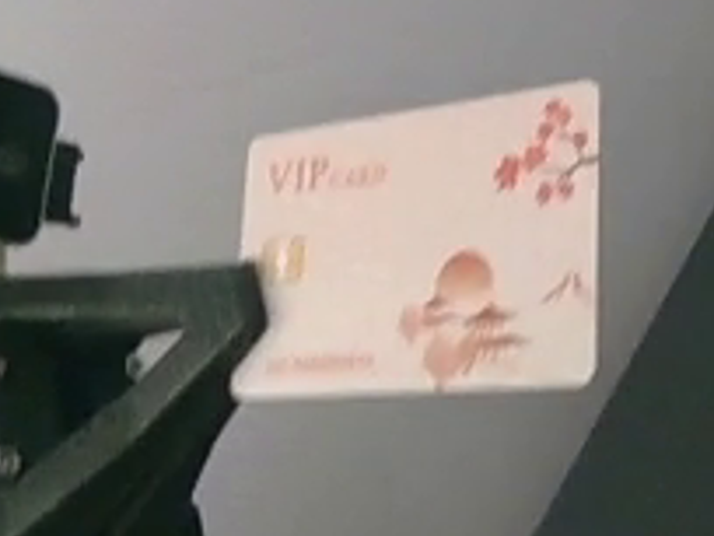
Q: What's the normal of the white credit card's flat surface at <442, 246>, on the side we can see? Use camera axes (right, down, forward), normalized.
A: x=-0.64, y=-0.18, z=-0.75
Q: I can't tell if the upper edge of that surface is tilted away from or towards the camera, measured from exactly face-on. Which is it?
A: Away
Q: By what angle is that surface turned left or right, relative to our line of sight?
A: 37 degrees left
